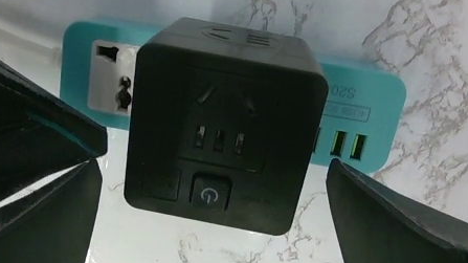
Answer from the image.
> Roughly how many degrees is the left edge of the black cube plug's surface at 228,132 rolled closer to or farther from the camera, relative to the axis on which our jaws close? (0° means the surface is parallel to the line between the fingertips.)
farther by 5 degrees
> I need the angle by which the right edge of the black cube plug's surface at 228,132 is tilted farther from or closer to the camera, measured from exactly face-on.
closer by 4 degrees
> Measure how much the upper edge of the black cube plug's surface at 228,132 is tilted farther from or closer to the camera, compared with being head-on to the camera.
closer by 22 degrees
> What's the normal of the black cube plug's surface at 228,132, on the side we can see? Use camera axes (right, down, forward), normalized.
(-0.05, 0.37, -0.93)
